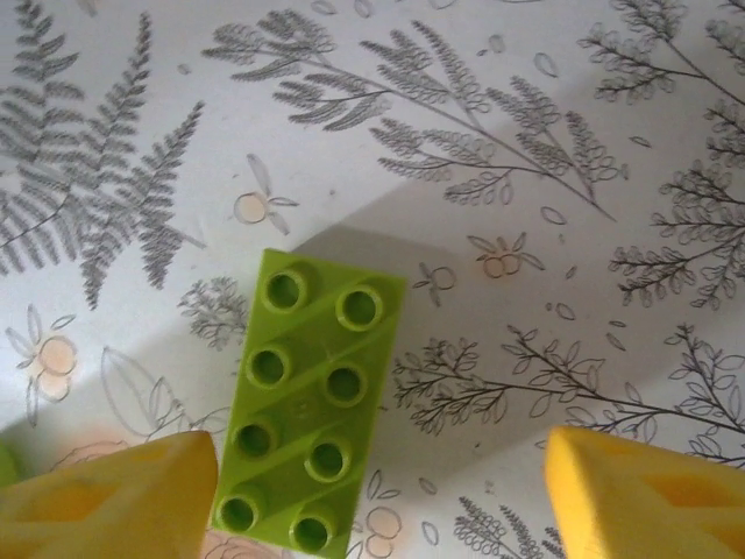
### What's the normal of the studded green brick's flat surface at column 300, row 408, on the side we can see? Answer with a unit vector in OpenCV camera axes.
x=-0.06, y=0.03, z=-1.00

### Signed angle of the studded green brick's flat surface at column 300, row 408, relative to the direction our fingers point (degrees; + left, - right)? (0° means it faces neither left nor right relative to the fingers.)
3

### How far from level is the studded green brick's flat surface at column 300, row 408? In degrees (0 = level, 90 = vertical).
2°.

